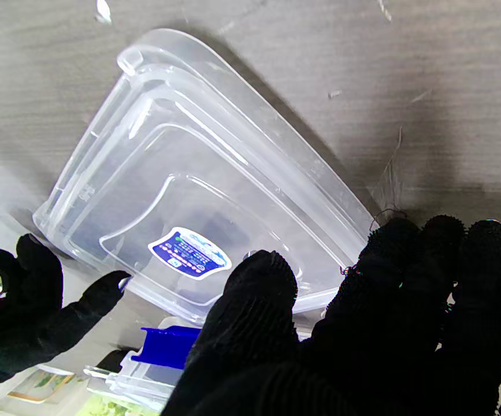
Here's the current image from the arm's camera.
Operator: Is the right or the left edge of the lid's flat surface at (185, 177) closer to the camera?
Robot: Right
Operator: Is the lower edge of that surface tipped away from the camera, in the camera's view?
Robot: Yes
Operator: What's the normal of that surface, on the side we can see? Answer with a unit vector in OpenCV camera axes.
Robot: x=-0.43, y=0.68, z=-0.59
